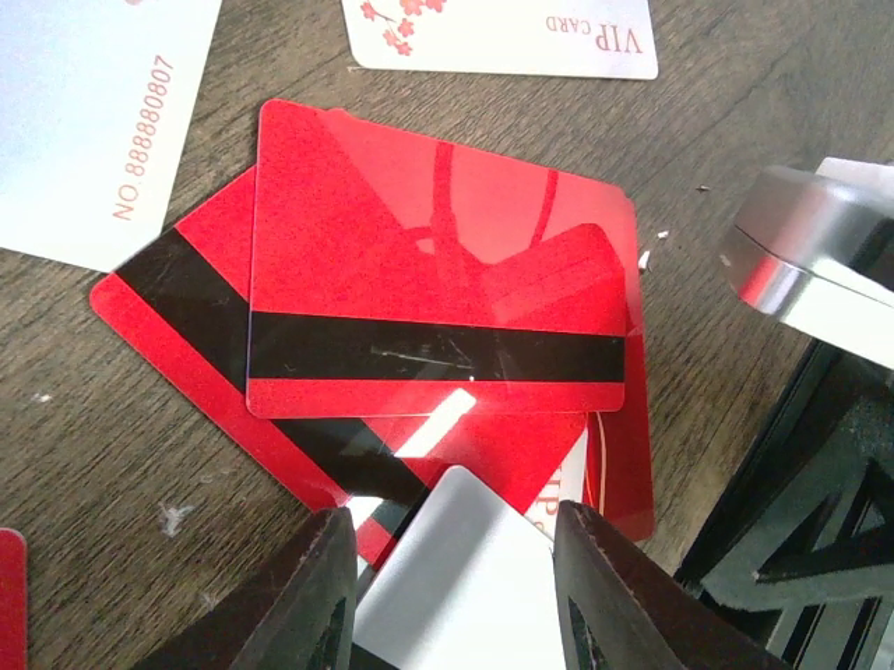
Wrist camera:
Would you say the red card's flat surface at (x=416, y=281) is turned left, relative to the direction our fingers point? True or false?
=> false
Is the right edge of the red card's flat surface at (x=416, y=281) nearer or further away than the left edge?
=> further away
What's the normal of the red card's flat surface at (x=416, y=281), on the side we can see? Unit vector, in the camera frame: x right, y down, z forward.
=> [0.50, -0.03, -0.87]
